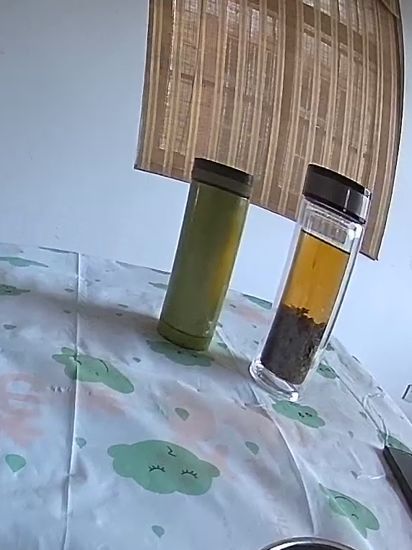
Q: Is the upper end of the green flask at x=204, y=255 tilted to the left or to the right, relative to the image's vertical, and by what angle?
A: to the right by 12 degrees
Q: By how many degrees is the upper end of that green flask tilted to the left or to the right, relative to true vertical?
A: to the left by 2 degrees
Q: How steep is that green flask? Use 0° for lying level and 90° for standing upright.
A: 88 degrees
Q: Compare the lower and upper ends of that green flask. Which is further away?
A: the lower end
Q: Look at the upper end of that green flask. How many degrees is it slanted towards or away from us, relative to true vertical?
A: away from us by 1 degree
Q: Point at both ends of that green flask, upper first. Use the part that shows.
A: x=220, y=163 and x=182, y=347
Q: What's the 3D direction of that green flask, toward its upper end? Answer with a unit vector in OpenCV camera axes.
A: x=0.27, y=-0.95, z=-0.19
